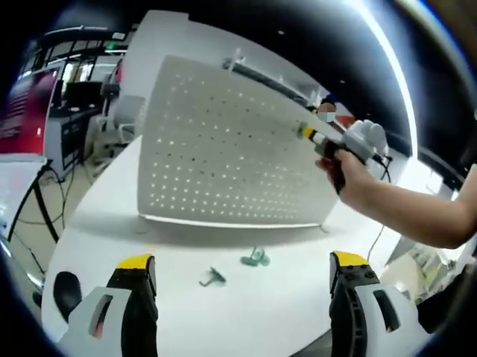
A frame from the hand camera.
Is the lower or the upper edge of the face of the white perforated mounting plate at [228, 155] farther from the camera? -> lower
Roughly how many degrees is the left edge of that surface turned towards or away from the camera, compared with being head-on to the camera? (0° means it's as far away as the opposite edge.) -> towards by 15 deg
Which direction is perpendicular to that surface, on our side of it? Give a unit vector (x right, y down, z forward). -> [0.31, 0.47, -0.83]
